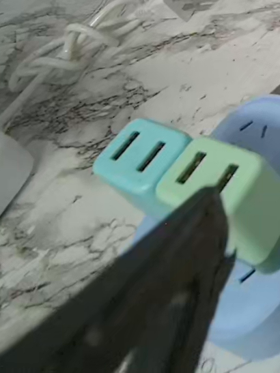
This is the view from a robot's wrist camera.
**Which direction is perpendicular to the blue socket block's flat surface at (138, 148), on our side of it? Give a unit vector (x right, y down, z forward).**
x=-0.62, y=-0.47, z=-0.63

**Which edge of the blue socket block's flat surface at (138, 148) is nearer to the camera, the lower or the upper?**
the lower edge

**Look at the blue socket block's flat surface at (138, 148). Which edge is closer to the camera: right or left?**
the right edge

